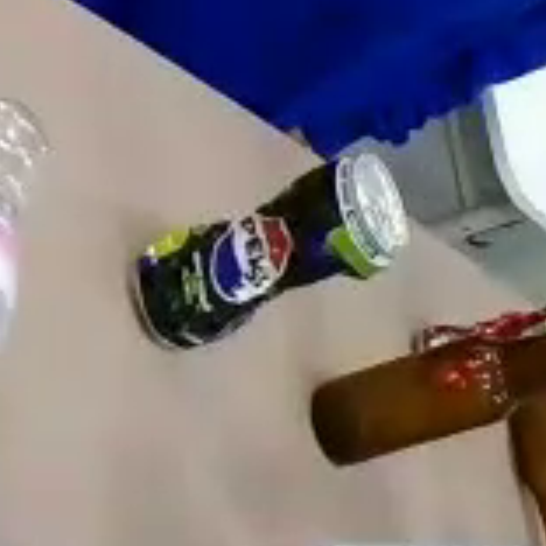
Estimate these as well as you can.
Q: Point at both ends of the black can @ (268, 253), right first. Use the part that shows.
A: (400, 198) and (138, 312)
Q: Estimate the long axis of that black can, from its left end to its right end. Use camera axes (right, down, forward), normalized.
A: (0.84, -0.36, -0.41)
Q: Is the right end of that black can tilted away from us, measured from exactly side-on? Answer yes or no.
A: No.
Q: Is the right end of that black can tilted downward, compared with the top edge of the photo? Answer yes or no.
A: No.
